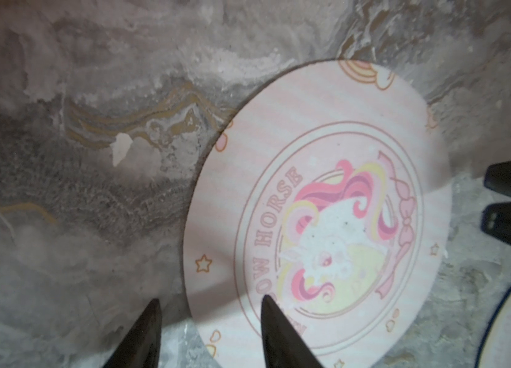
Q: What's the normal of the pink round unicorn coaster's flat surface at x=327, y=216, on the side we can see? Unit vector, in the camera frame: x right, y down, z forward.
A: [0.43, 0.14, -0.89]
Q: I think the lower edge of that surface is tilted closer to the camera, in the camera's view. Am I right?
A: No.
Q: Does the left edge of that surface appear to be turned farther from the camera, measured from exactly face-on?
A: No.
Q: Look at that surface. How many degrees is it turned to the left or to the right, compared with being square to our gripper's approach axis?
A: 15 deg to the right.
